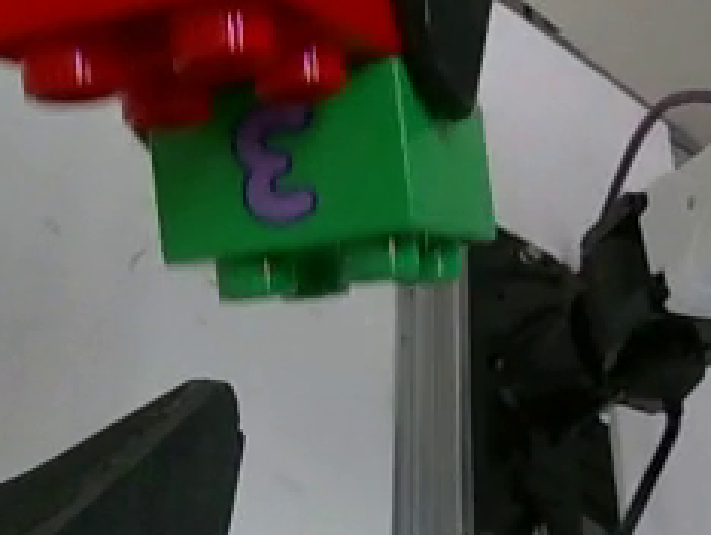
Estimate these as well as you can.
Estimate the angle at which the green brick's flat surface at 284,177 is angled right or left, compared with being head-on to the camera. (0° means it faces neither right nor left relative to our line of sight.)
25 deg left
